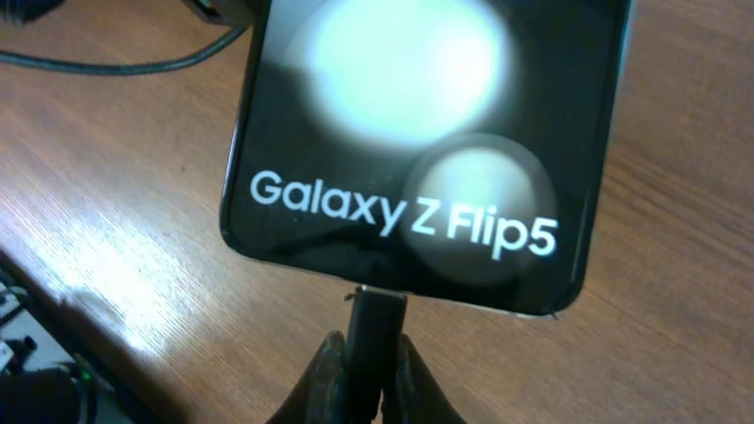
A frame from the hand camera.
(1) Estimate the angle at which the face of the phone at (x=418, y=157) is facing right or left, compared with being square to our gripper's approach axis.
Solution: 6° left
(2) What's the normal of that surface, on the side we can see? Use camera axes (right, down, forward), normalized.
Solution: [-0.10, -0.03, -0.99]
